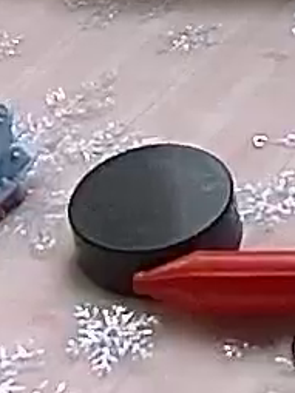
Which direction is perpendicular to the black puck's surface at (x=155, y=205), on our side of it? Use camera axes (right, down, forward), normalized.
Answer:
x=-0.18, y=-0.78, z=-0.60
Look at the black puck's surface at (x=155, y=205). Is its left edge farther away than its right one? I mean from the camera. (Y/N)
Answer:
Y
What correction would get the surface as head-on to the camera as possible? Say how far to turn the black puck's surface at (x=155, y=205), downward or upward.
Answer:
turn it 52 degrees down
